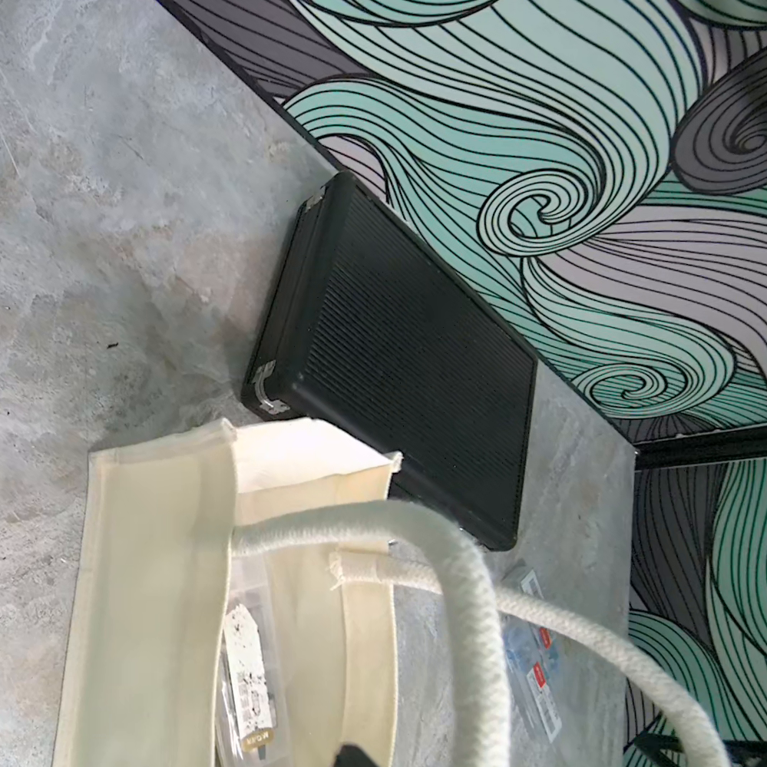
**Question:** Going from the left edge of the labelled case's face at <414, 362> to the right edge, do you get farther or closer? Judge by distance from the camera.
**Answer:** Farther.

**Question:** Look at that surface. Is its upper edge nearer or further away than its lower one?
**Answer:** Further away.

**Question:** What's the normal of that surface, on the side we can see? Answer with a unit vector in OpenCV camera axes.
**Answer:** x=0.77, y=-0.24, z=-0.59

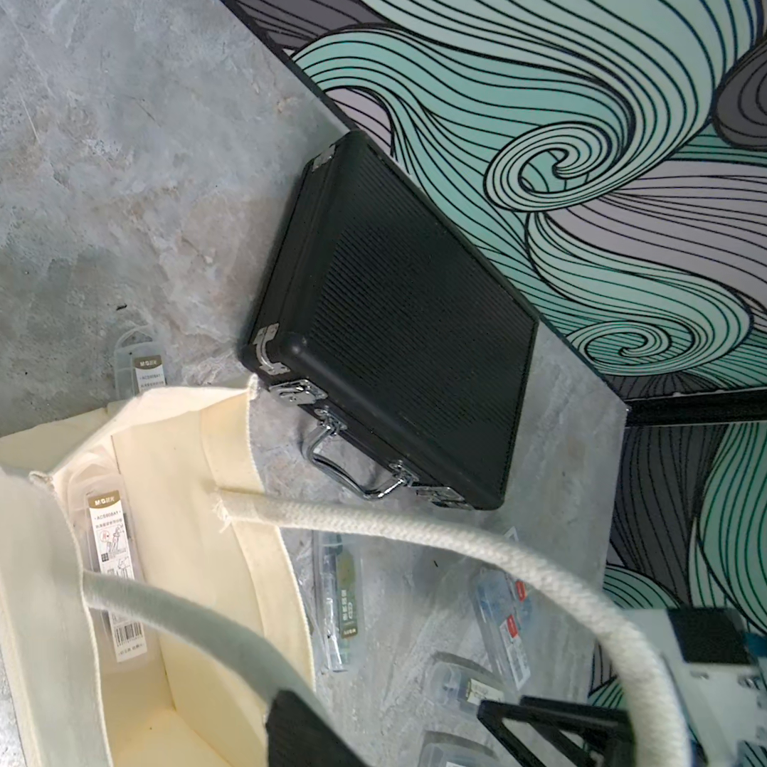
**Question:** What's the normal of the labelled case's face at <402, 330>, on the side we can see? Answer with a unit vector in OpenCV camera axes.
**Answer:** x=0.81, y=-0.11, z=-0.58

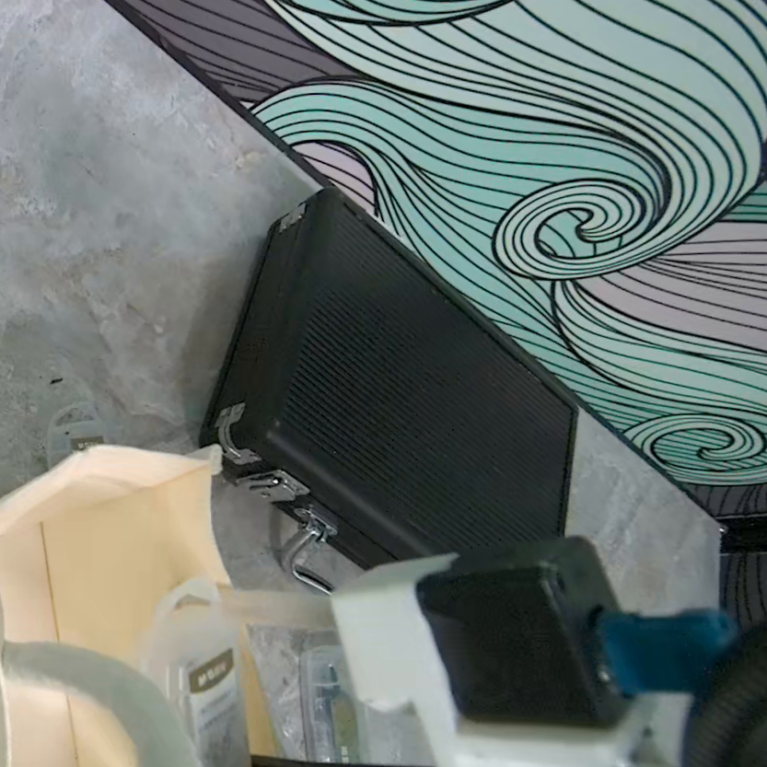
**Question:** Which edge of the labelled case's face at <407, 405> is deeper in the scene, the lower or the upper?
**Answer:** The upper edge.

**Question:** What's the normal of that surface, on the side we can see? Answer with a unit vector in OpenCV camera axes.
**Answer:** x=0.79, y=-0.24, z=-0.56

